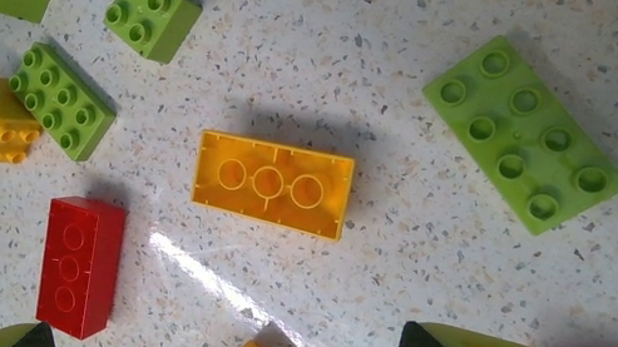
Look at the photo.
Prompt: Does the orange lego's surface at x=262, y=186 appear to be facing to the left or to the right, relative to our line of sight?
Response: Left.

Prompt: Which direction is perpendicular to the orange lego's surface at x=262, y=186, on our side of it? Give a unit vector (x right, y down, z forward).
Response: x=-0.23, y=-0.06, z=-0.97

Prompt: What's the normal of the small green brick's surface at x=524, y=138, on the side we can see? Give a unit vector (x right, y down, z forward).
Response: x=-0.28, y=0.01, z=-0.96

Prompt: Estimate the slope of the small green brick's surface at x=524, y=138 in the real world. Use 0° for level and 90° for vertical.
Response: 2 degrees.

